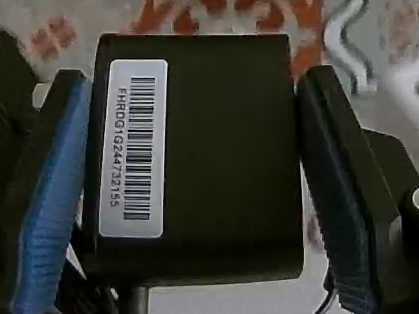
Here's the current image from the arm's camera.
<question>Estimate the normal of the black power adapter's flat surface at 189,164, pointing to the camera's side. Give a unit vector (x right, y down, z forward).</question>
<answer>(0.00, -0.27, -0.96)</answer>
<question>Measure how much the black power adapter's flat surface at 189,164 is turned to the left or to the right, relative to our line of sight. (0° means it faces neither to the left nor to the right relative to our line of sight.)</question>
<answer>1° left.</answer>
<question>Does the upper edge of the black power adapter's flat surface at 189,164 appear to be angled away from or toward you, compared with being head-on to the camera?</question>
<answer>Away.</answer>
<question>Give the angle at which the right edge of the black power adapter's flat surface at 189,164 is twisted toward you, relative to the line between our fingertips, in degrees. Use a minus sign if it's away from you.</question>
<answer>1</answer>
